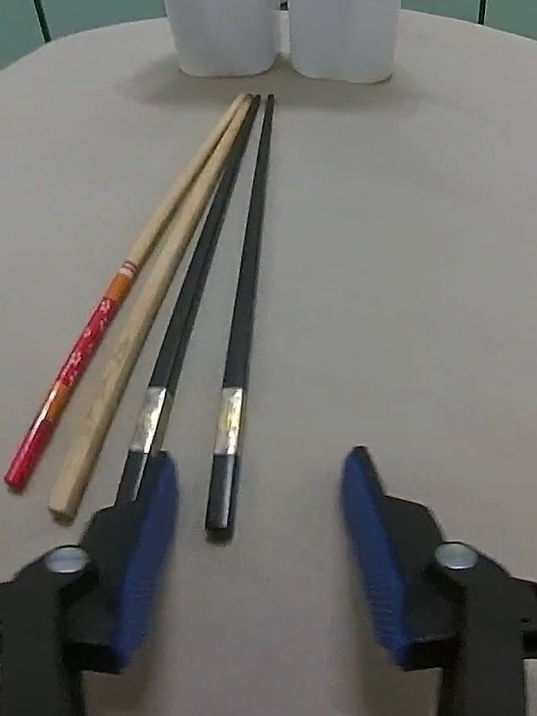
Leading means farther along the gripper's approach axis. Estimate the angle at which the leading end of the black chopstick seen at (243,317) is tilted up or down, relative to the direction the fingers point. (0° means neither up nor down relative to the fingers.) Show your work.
Ends: upper (271,94); lower (218,540)
Axis, lower to upper (right, down, forward): [0.06, -0.80, 0.60]
Fingers: [-0.02, -0.30, 0.95]
Result: 35 deg up
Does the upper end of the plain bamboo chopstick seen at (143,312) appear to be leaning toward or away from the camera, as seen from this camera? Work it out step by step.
Ends: upper (242,112); lower (59,518)
Axis, lower to upper (right, down, forward): [0.19, -0.79, 0.58]
Result: away
